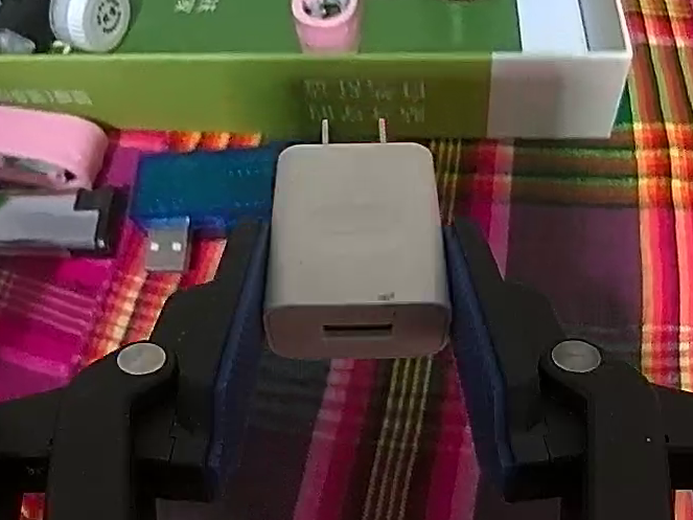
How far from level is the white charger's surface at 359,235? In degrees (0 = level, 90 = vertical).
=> 7°.
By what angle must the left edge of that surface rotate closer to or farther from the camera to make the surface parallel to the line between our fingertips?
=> Turn it 4° closer to the camera.
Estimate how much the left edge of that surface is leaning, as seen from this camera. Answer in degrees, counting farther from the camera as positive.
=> 4
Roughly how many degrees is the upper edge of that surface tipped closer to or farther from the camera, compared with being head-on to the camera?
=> 35° farther.
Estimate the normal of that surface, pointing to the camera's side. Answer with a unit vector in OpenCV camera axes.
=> [-0.07, -0.54, -0.84]
